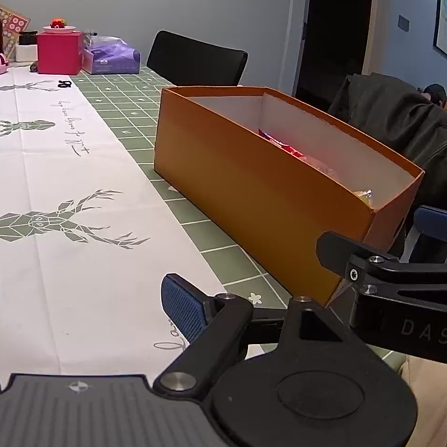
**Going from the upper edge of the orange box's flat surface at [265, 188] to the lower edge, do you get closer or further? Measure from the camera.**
Further

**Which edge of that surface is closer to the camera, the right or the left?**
Right

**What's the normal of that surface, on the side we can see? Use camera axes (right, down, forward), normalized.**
x=-0.70, y=0.24, z=-0.67

